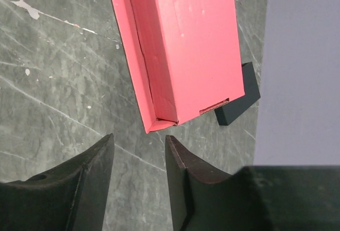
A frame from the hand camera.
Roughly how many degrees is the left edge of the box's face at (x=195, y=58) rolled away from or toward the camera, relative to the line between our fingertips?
toward by 32 degrees

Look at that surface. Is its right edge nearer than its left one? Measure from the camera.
no

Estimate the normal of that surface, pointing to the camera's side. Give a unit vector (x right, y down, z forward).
x=0.60, y=0.09, z=-0.79

